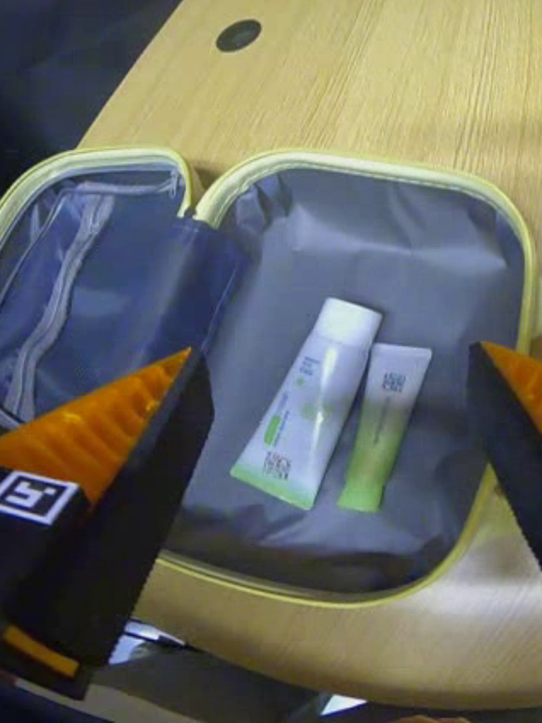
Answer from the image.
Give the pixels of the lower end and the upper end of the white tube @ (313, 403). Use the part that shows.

(275, 502) and (350, 302)

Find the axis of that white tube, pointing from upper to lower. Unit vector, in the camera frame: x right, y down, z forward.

[-0.30, 0.95, 0.12]

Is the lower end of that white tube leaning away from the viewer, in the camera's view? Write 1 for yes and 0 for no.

1

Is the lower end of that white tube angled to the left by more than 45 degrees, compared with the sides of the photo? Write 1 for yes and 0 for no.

0

